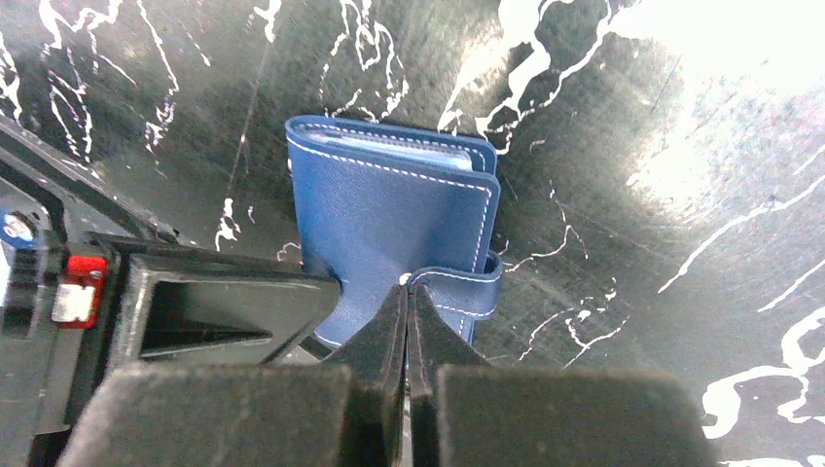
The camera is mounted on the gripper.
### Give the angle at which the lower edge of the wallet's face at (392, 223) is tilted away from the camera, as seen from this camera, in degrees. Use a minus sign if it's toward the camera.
36

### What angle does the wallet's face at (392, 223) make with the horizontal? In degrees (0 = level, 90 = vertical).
2 degrees.

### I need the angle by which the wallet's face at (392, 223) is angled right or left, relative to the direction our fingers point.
Left by 20 degrees.

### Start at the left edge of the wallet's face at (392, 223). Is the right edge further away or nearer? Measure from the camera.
Nearer.

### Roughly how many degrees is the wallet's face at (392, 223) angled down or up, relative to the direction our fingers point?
Up by 12 degrees.

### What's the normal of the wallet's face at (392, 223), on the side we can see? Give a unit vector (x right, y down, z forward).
x=-0.32, y=0.57, z=-0.76

